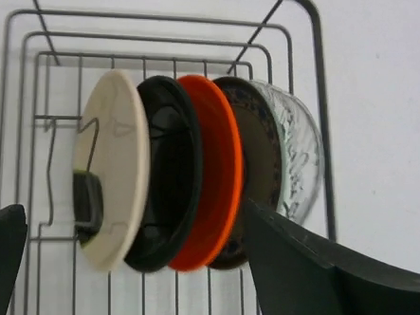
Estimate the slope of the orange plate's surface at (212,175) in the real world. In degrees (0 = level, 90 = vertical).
70 degrees

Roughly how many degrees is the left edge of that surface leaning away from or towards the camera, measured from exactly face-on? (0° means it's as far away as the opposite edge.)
53 degrees away

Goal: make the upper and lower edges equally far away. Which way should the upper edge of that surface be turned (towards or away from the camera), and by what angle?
turn it 3 degrees towards the camera

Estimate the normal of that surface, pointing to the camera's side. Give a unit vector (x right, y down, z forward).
(-0.81, -0.06, -0.59)

